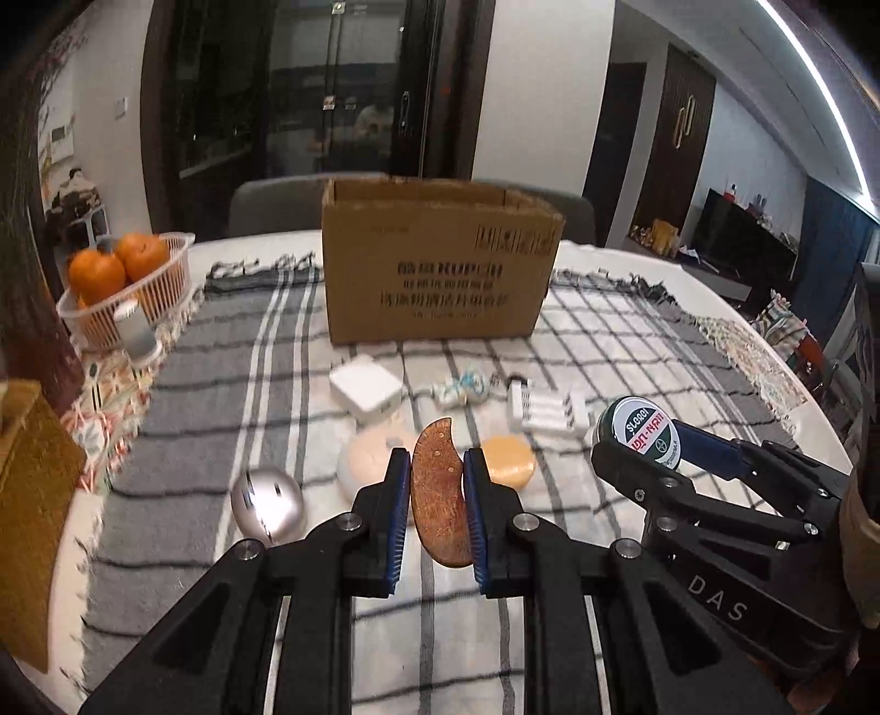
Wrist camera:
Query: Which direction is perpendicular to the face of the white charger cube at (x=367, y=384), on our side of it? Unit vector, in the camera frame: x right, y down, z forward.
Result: (0.15, -0.73, -0.67)
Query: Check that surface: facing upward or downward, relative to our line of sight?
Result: up
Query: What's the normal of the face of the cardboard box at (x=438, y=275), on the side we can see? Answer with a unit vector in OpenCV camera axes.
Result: (0.20, 0.64, -0.74)
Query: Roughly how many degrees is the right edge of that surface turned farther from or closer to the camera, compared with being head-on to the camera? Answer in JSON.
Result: {"direction": "farther", "degrees": 13}
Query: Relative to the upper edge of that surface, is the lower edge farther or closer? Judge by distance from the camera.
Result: farther
